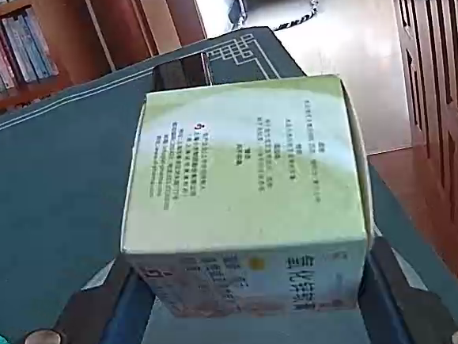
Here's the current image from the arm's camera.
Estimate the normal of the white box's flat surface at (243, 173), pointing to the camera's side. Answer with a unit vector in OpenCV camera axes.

[-0.17, -0.49, -0.86]

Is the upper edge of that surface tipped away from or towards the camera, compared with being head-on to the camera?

Away from the camera

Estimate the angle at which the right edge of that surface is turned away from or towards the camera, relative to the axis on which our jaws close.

8° towards the camera

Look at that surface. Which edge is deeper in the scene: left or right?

The left edge

